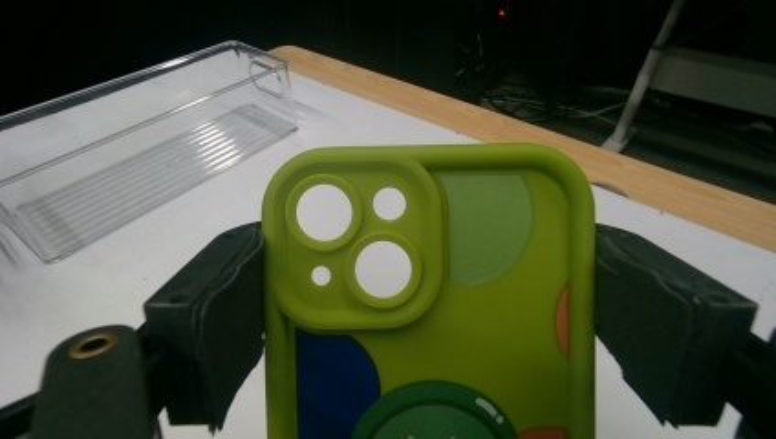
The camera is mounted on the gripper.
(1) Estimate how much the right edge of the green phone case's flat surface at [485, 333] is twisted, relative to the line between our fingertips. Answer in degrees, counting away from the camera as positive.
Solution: -1
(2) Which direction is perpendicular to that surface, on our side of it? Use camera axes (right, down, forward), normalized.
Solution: [-0.01, 0.01, -1.00]
